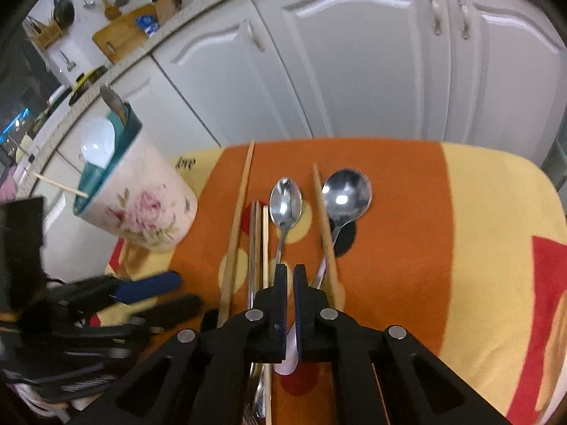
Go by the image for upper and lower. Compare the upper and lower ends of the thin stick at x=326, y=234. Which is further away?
Upper.
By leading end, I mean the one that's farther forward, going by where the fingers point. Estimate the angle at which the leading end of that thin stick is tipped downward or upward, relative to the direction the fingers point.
45° up.
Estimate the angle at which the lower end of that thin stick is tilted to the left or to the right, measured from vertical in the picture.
9° right.
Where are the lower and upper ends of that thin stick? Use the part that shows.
x=336, y=305 and x=313, y=163
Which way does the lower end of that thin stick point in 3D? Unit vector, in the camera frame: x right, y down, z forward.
(0.06, 0.86, -0.51)
